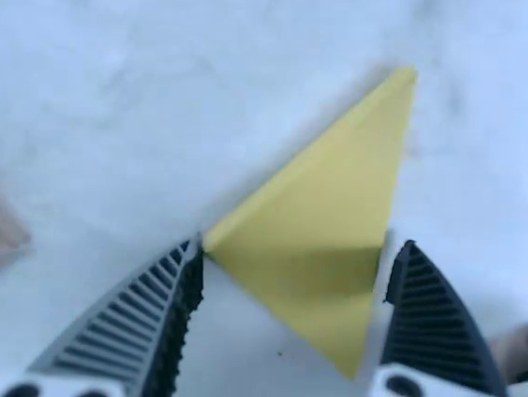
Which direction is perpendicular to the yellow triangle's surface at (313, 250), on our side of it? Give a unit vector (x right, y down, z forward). [0.06, 0.41, -0.91]
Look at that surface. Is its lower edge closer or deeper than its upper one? Deeper.
